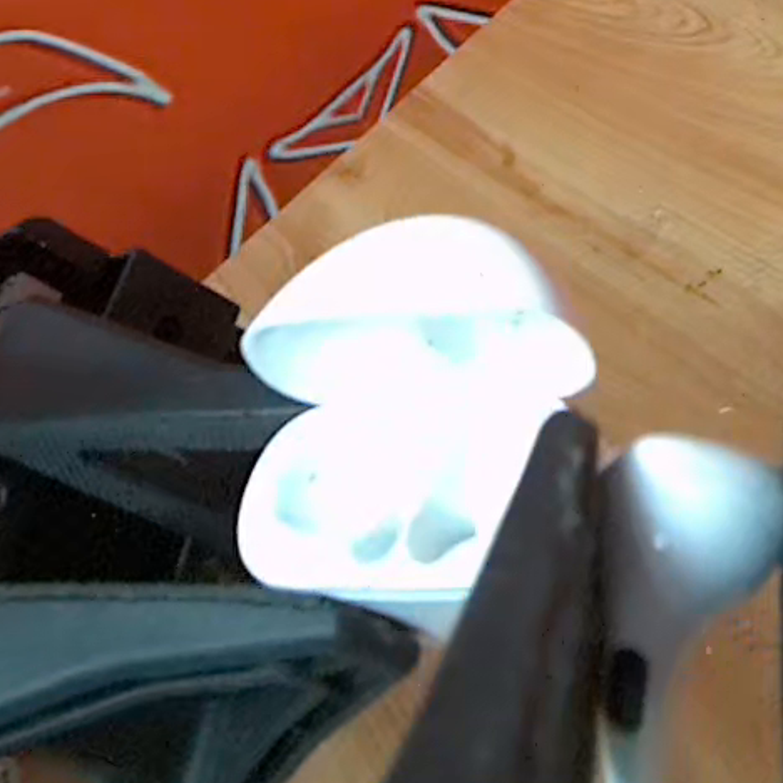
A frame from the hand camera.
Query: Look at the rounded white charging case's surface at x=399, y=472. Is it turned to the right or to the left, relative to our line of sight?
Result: to the left
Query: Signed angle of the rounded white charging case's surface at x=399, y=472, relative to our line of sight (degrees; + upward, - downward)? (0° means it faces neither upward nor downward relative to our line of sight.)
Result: 3
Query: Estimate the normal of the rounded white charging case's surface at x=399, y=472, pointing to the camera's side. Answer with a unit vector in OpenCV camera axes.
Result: (-0.38, -0.11, -0.92)
